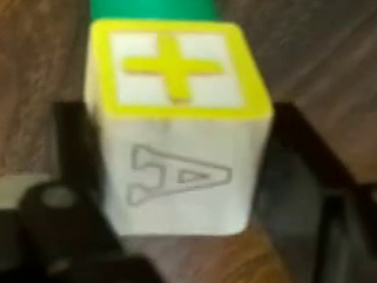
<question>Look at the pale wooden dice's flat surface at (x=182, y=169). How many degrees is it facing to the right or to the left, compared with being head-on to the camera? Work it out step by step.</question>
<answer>Normal (right, down, forward): (0.18, 0.60, -0.78)
Result: right by 13 degrees</answer>
